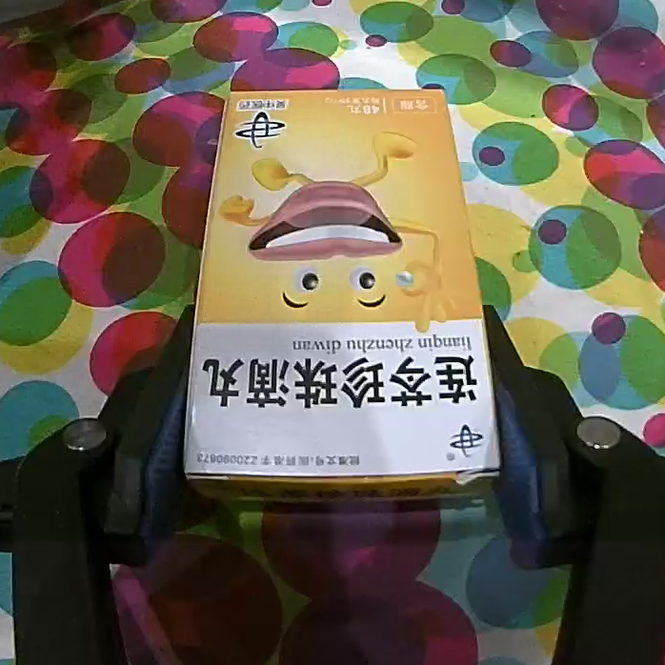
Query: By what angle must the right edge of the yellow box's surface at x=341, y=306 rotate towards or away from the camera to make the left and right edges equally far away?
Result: 0 deg.
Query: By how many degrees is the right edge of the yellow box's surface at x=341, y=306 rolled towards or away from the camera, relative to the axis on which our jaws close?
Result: 1 deg towards.
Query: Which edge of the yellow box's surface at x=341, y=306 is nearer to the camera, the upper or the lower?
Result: Lower.
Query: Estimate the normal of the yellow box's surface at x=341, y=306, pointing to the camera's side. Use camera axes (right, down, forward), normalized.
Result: (-0.01, -0.39, -0.92)
